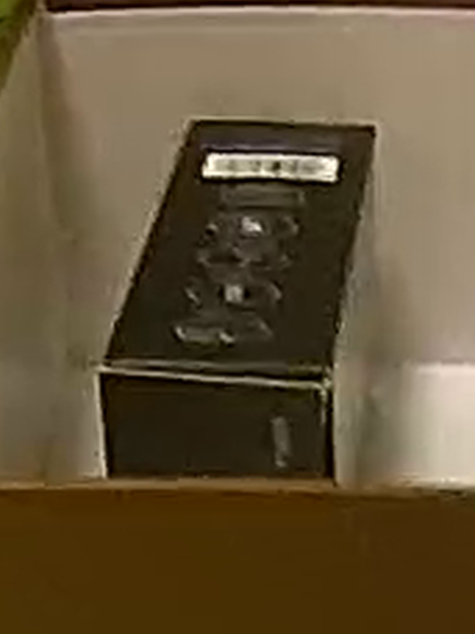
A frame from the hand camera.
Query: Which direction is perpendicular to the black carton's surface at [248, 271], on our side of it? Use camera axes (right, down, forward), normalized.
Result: [0.01, -0.88, -0.48]
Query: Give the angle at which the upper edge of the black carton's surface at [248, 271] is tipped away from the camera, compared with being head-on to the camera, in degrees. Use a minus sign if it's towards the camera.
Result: 63
